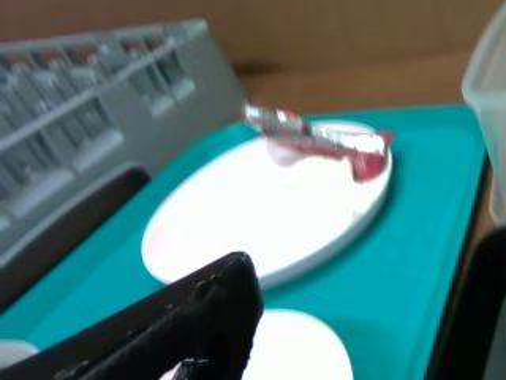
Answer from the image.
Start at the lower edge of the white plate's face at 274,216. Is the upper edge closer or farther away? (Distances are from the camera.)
Farther away
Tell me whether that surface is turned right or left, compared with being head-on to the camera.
Left
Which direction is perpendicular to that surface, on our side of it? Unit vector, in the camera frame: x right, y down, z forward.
x=-0.36, y=-0.79, z=-0.50
